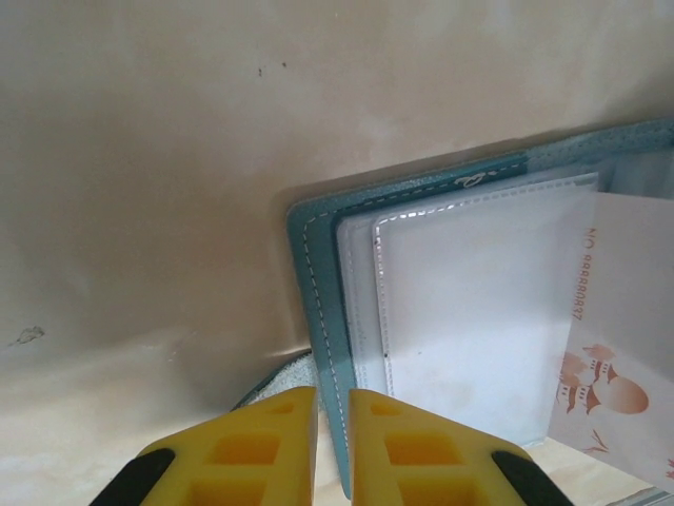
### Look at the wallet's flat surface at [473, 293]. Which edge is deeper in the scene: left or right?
Right

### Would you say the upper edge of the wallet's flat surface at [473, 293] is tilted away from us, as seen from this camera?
No

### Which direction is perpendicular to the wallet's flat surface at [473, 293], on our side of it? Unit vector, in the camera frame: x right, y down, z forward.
[0.26, 0.41, -0.87]

